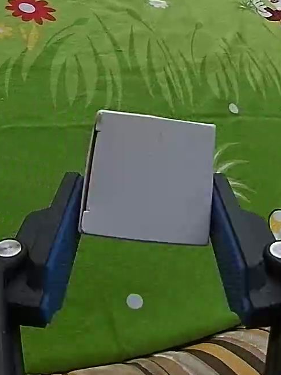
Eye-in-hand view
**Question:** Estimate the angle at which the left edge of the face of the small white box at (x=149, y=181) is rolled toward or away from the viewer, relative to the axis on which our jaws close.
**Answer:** 5° toward

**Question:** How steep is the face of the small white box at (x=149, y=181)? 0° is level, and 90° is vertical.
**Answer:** 21°

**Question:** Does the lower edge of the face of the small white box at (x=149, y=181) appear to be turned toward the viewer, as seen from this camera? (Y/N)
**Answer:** Y

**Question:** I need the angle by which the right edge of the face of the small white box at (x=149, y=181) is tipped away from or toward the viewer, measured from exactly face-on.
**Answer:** 7° away

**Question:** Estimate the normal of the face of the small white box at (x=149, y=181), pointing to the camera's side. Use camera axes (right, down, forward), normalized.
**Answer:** [0.09, -0.15, -0.98]

